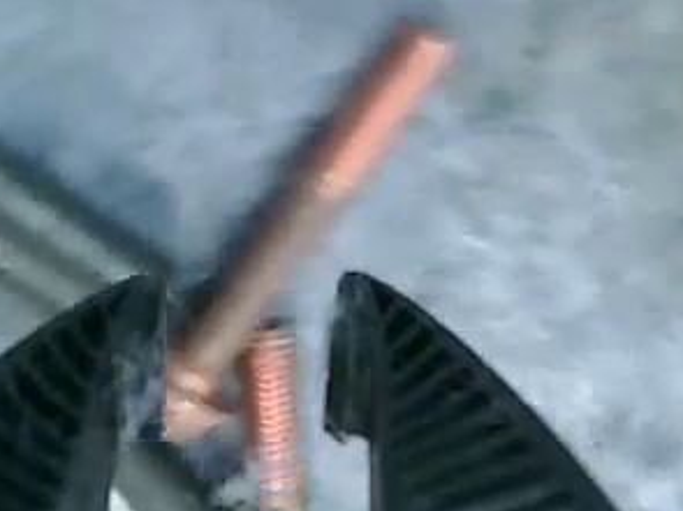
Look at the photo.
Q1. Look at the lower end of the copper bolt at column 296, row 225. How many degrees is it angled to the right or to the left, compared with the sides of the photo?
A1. To the left by 34°.

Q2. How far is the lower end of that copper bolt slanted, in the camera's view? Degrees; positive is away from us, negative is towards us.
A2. 5

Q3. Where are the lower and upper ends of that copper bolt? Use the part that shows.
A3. column 157, row 428 and column 430, row 30

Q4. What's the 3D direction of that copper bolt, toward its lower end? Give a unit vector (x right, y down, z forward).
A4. x=-0.57, y=0.82, z=0.09

